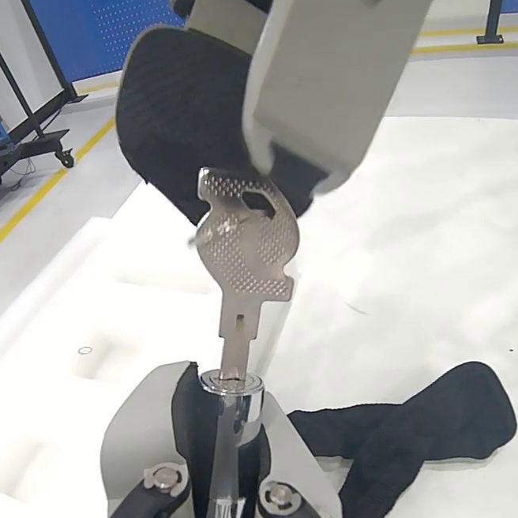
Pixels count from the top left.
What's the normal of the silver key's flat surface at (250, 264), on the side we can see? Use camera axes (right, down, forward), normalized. [0.13, 0.12, -0.98]
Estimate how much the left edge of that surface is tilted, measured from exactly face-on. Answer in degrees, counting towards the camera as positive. 6
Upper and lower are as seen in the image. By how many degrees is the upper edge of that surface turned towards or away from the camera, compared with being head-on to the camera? Towards by 8 degrees
